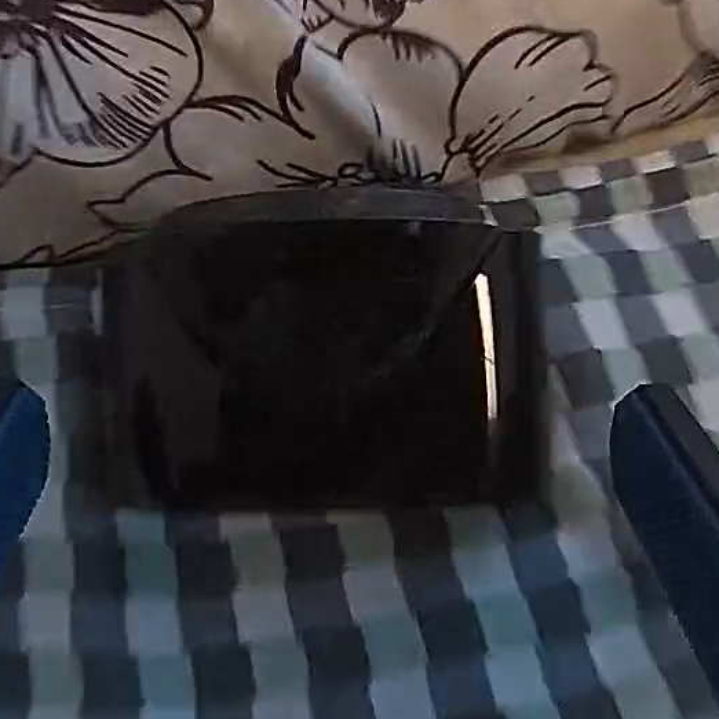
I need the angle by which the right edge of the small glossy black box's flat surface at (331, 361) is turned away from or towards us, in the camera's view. Towards us by 3°
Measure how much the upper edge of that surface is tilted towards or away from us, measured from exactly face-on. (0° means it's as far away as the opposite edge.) Towards us by 9°
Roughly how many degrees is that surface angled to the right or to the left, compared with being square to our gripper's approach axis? To the left by 4°
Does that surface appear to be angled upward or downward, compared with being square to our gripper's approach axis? Upward
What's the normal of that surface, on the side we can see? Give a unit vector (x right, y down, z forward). x=-0.02, y=0.16, z=-0.99
